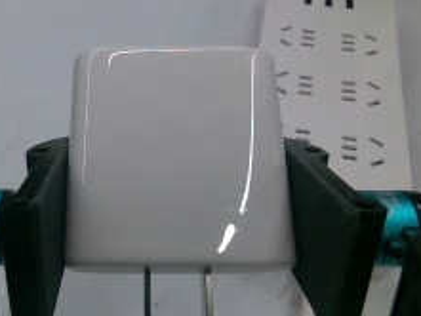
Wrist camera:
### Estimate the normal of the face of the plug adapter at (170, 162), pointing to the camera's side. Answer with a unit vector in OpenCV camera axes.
x=0.13, y=-0.31, z=-0.94

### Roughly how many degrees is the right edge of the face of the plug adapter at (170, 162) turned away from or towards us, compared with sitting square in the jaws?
3° towards us

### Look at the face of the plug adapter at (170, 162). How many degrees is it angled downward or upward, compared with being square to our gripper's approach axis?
34° upward

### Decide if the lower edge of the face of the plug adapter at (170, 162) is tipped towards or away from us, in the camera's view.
towards us

